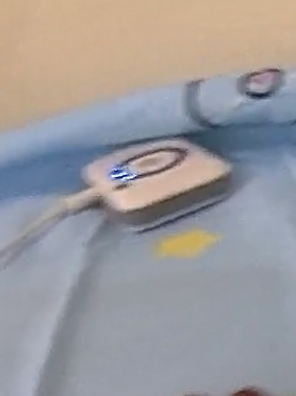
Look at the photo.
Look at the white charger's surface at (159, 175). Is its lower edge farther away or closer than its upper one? closer
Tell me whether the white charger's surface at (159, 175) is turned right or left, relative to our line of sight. left
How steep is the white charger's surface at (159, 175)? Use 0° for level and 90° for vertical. 2 deg
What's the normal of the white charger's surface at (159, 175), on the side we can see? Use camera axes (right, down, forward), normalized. (-0.20, -0.88, -0.43)
